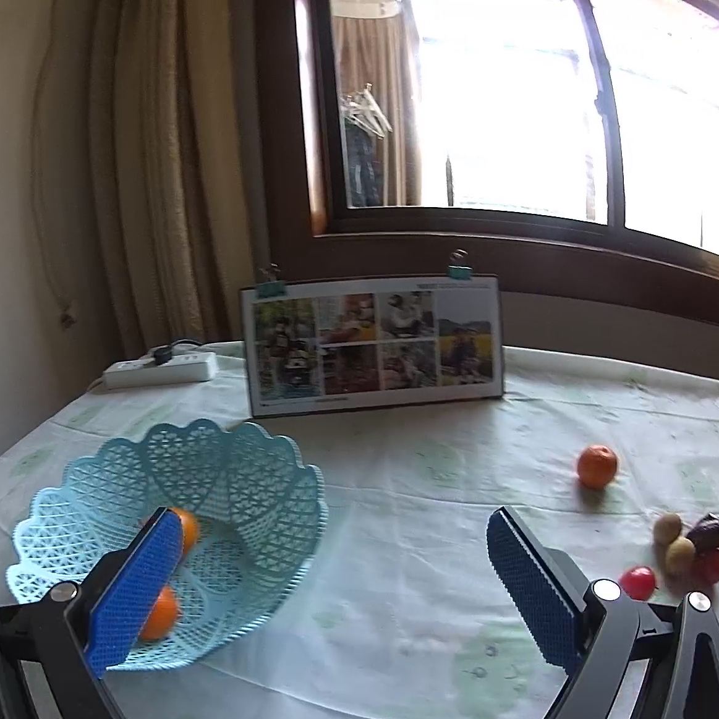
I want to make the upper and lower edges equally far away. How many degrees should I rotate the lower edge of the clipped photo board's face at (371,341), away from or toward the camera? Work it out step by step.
Normal (right, down, forward): x=0.09, y=0.05, z=-0.99
Result: 0°.

